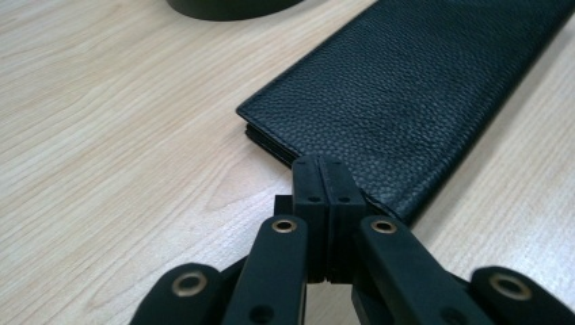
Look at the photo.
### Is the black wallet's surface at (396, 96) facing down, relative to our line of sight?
no

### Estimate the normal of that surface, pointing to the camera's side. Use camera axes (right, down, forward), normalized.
x=-0.11, y=-0.54, z=-0.83

